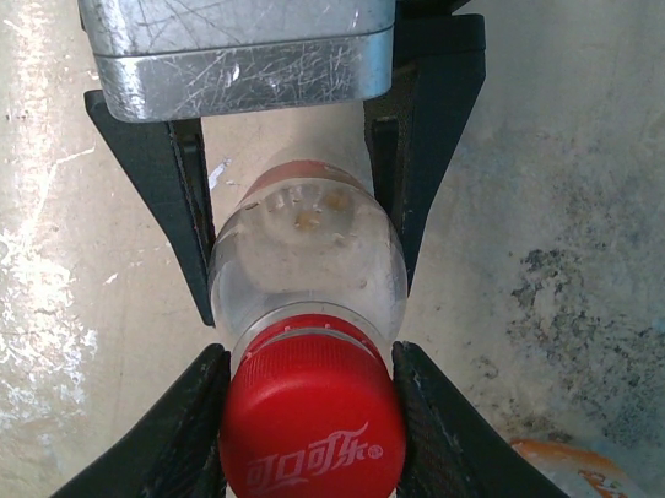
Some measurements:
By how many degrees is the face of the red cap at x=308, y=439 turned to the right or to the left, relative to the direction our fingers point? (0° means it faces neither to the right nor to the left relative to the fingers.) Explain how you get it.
Normal (right, down, forward): (0.09, 0.30, -0.95)
Fingers: (-0.04, -0.55, 0.83)
Result: right by 3 deg
